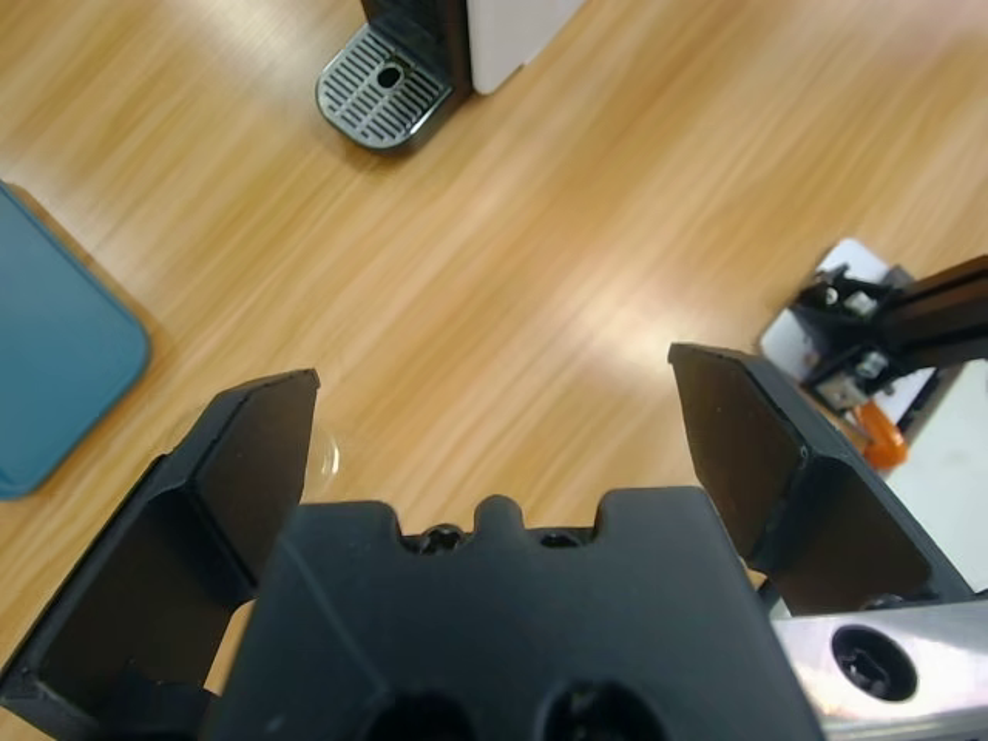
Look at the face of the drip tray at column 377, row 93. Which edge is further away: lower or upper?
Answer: upper
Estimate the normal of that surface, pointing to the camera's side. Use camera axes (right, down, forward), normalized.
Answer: (-0.02, -0.12, -0.99)
